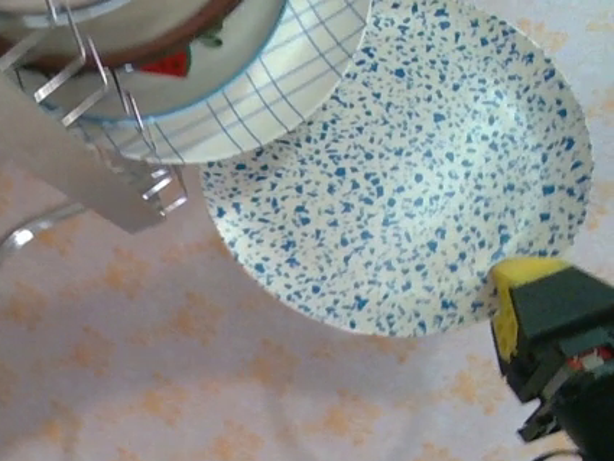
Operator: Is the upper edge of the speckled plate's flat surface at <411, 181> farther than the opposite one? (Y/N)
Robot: Y
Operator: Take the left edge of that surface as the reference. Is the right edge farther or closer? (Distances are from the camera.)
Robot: farther
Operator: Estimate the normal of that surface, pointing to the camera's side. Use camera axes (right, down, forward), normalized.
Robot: [0.16, -0.35, -0.92]
